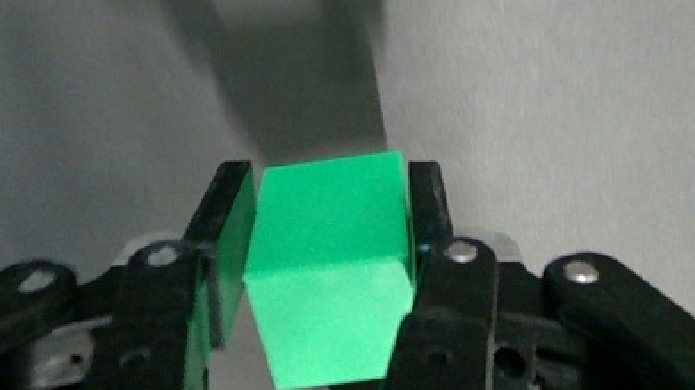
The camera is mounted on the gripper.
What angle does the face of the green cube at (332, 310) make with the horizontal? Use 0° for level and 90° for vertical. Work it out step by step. Normal (right, down, forward): [0.01, 0.63, -0.77]
Up: [0.00, 0.70, -0.71]
Result: 5 degrees
